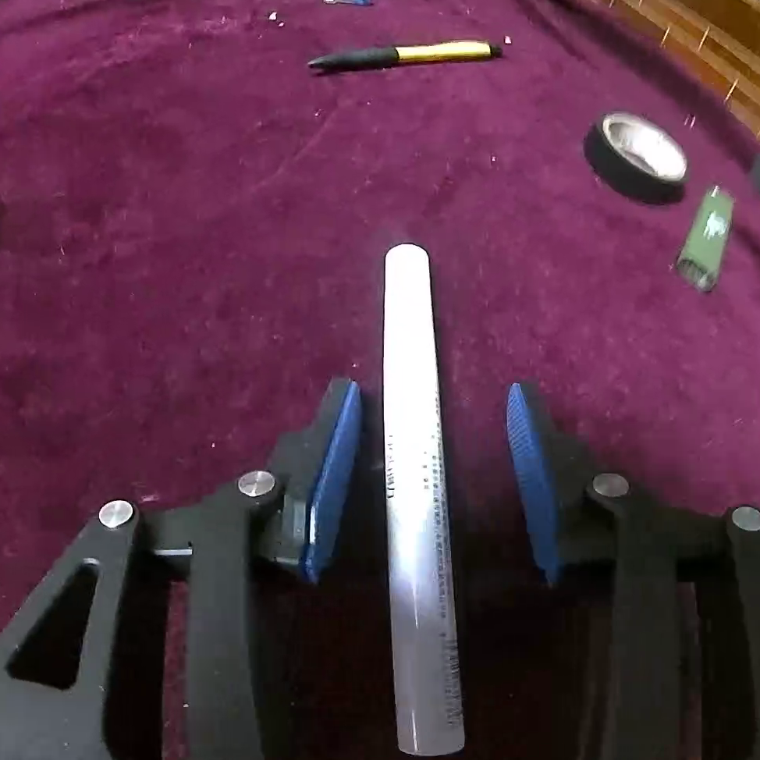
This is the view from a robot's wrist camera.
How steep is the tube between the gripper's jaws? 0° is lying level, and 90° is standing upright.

6°

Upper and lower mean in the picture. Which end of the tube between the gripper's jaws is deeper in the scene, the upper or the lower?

the upper end

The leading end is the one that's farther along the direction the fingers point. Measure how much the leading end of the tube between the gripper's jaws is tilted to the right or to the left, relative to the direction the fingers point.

to the left by 3°

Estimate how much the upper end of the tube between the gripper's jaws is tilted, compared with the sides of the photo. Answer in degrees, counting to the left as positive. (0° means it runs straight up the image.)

3

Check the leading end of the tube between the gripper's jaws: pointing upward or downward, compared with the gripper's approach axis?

upward

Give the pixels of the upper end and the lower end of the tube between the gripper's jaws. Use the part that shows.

<406, 243> and <430, 756>

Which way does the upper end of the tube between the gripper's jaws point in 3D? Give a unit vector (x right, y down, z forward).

[0.01, -0.85, 0.53]

